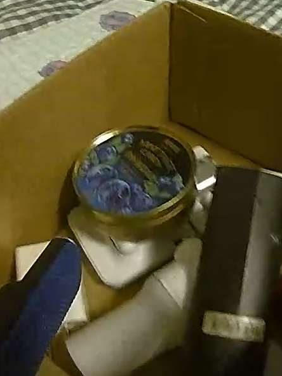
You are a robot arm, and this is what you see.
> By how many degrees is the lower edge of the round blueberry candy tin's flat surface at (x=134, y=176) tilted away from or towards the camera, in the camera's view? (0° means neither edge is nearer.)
towards by 42 degrees
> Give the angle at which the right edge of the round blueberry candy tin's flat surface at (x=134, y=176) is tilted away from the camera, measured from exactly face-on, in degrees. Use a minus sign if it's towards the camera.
-11
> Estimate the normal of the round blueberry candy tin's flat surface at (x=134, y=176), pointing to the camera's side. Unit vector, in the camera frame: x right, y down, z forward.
(-0.13, -0.64, -0.75)
